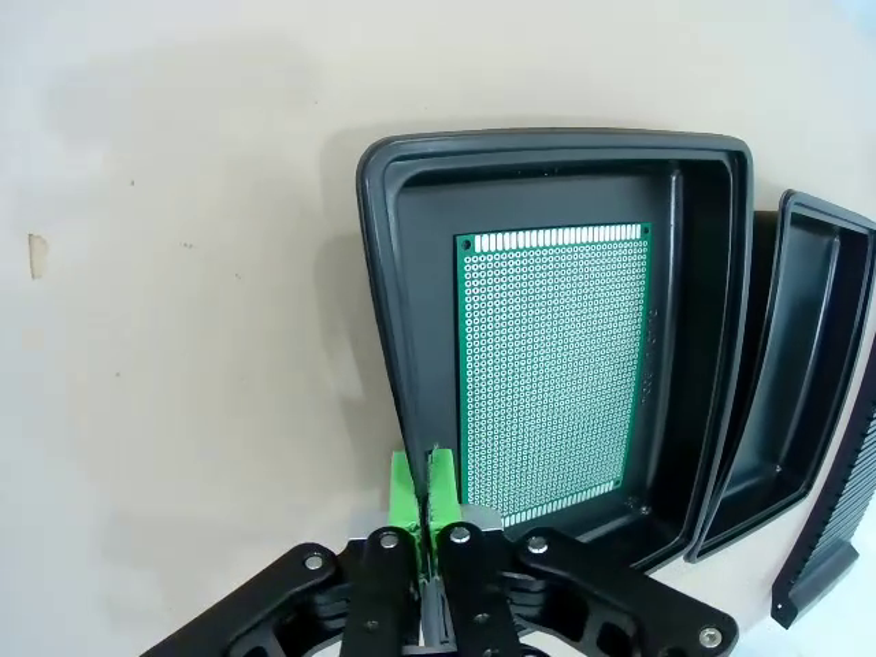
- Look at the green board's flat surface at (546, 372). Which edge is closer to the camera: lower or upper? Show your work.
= Normal (right, down, forward): [0.34, 0.30, -0.89]
Result: upper
